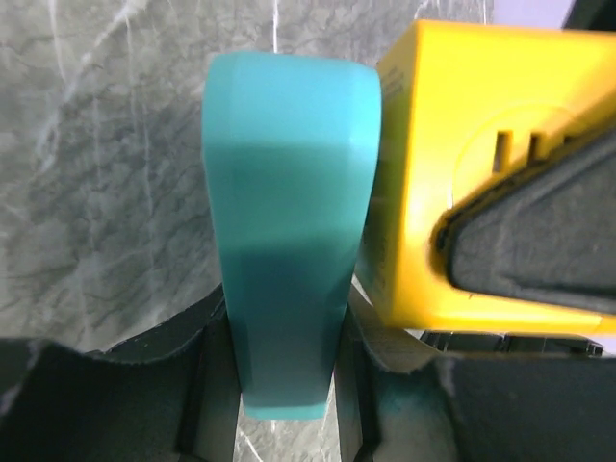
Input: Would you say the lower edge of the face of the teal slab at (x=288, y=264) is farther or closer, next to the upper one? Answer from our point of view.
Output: farther
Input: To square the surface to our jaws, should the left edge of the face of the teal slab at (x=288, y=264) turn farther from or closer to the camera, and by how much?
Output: turn it 3° farther from the camera
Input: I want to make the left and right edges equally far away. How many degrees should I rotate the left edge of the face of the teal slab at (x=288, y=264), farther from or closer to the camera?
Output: 0°
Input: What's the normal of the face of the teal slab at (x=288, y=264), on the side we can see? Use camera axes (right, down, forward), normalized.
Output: (0.04, 0.64, -0.76)
